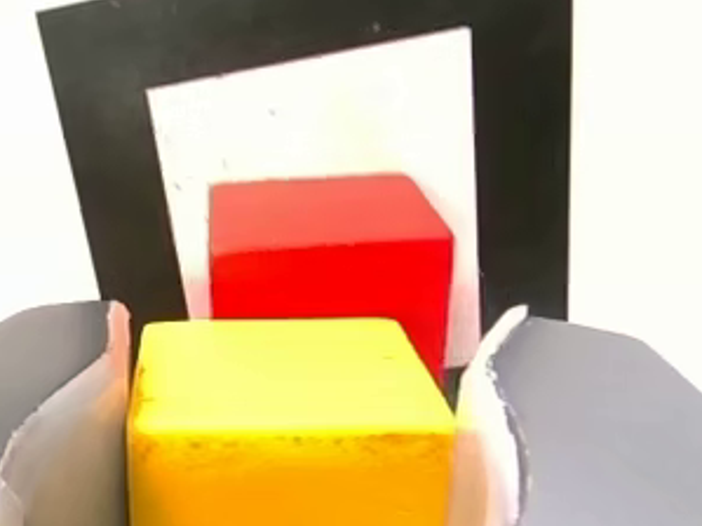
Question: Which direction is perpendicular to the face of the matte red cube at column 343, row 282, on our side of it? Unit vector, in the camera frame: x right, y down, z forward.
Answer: (0.16, 0.29, -0.94)

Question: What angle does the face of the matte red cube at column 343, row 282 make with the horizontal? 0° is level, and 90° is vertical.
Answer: 3 degrees

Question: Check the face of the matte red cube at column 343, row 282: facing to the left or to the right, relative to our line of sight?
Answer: Right

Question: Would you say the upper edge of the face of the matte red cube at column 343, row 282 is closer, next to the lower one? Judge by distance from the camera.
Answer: Yep

